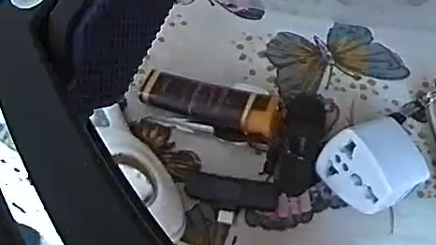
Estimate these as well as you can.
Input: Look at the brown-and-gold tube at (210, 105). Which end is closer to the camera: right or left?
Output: The right end
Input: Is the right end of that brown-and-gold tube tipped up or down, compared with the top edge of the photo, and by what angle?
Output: Down by 17 degrees
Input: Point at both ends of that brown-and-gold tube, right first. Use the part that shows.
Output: (282, 125) and (139, 82)
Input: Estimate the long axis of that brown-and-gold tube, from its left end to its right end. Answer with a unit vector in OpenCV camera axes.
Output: (0.85, 0.22, -0.48)
